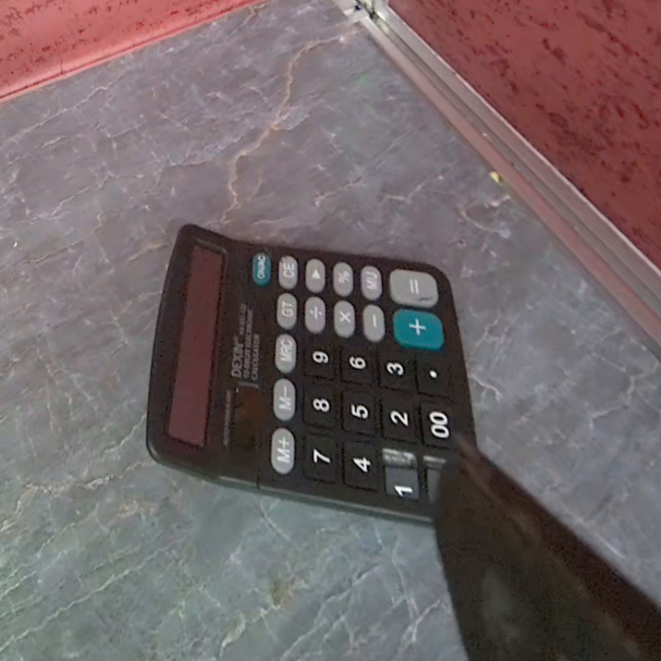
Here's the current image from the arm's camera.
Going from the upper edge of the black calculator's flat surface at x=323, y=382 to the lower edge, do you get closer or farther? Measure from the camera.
closer
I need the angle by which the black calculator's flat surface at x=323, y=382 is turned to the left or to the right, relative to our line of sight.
right by 9°
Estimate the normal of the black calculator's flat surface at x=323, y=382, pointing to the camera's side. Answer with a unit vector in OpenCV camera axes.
[0.15, -0.44, -0.89]
